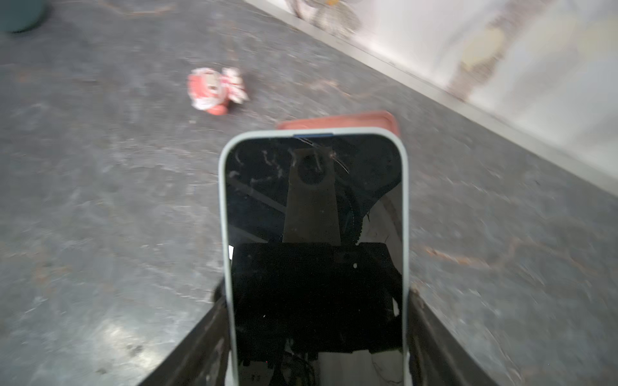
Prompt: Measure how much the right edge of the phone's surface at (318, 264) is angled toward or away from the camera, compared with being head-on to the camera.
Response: 1° toward

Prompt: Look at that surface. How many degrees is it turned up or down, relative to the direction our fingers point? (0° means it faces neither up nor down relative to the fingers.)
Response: 26° up

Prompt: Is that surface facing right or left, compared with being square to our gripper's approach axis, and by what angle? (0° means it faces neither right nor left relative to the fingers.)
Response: 2° left

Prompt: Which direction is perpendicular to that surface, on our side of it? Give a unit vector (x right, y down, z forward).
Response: [-0.06, 0.05, -1.00]

